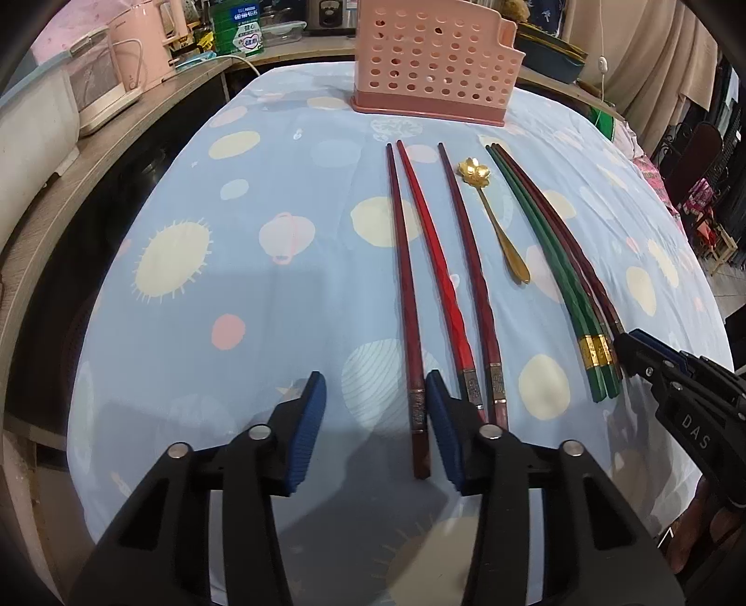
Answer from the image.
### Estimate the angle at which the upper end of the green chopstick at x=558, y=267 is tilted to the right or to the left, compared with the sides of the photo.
24° to the left

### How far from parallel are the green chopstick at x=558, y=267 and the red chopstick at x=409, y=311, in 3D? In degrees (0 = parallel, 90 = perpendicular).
2°

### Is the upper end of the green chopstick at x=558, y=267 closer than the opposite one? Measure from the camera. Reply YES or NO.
NO

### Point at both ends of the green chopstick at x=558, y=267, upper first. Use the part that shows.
x=489, y=145 and x=601, y=400

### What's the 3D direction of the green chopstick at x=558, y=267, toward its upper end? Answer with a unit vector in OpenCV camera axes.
[-0.05, -0.87, 0.50]

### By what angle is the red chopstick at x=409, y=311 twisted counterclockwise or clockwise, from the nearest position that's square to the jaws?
2° counterclockwise

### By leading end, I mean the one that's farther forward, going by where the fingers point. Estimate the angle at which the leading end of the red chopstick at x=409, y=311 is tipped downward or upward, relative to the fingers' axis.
46° upward

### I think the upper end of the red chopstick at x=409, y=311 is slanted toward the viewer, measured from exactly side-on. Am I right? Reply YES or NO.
NO

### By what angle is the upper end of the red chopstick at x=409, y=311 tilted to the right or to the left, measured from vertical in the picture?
6° to the left

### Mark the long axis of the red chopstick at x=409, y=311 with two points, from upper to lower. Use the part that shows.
x=388, y=143 and x=421, y=479

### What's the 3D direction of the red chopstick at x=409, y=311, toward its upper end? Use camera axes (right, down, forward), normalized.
[-0.03, -0.88, 0.48]

